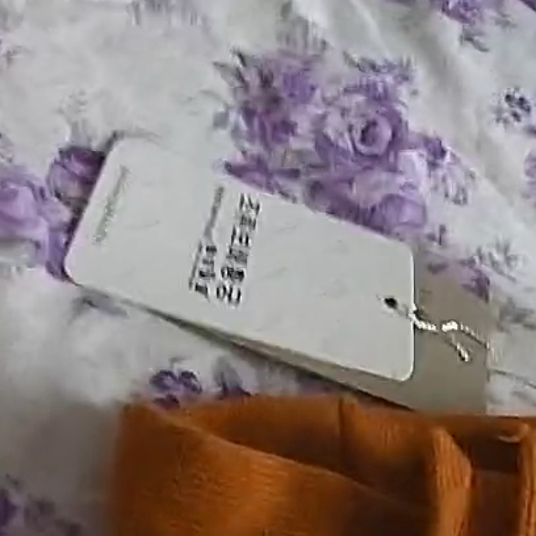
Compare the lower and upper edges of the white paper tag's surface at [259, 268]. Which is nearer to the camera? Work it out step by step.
Normal (right, down, forward): x=0.35, y=-0.58, z=-0.73
Result: The lower edge
